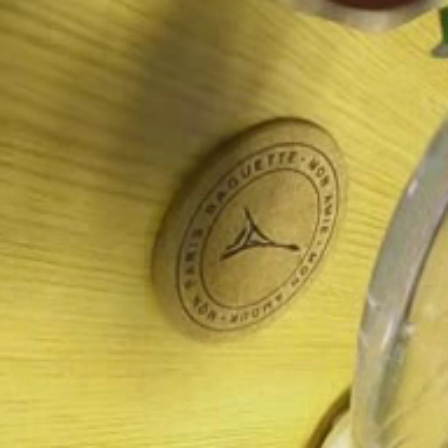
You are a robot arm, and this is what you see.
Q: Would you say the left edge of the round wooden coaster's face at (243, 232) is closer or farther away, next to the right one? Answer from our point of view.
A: Closer
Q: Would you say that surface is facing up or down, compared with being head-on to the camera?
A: Down
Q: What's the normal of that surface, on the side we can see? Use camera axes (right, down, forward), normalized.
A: x=0.67, y=0.29, z=-0.68
